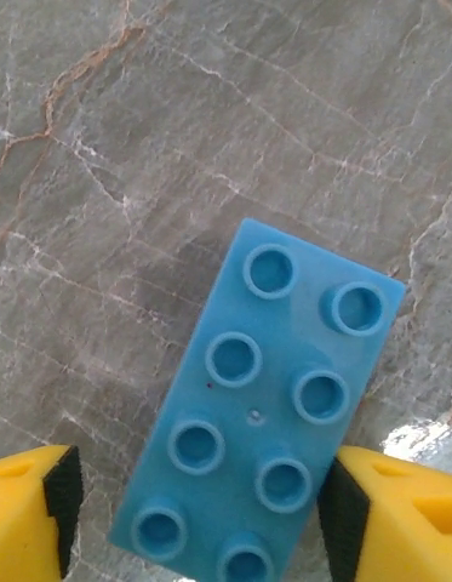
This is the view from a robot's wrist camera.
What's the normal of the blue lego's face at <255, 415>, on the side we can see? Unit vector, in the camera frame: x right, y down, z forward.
[0.05, 0.00, -1.00]
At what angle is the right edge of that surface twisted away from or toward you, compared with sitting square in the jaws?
0 degrees
